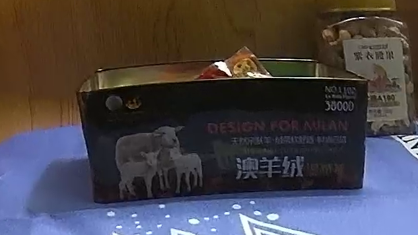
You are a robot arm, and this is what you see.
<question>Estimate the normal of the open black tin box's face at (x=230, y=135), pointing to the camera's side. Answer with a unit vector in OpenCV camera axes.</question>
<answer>[0.12, 0.22, -0.97]</answer>
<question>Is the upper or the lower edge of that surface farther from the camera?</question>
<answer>the lower edge</answer>
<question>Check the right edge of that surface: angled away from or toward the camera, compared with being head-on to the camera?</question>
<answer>away</answer>
